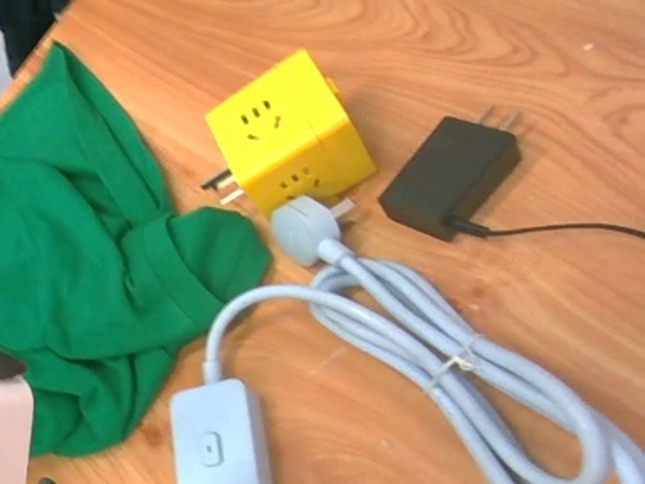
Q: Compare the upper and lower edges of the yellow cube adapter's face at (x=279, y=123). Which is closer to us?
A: lower
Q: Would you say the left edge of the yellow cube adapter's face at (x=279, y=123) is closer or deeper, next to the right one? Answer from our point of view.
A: deeper
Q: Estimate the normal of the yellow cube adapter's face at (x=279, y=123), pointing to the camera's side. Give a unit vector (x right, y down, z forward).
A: (-0.30, -0.41, -0.86)
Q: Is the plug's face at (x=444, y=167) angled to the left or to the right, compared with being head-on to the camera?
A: left
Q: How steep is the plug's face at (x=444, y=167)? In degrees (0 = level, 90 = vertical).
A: 1 degree
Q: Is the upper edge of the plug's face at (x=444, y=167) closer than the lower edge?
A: no
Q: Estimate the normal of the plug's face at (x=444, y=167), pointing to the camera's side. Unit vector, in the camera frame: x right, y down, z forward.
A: (-0.27, -0.44, -0.86)
